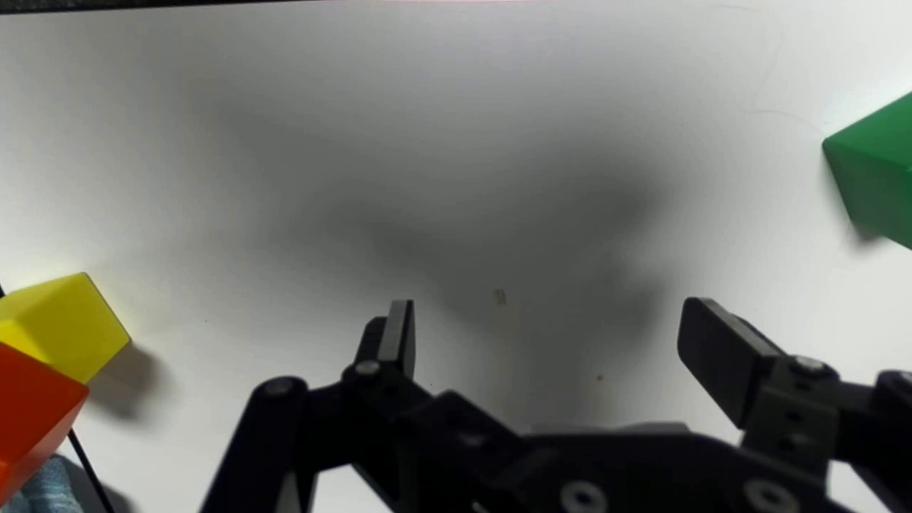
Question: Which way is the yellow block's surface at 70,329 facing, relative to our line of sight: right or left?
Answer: right

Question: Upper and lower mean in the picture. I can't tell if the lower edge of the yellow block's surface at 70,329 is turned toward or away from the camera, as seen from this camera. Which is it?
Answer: toward

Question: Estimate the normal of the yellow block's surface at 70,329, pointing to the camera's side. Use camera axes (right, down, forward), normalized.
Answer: (0.96, -0.26, -0.11)

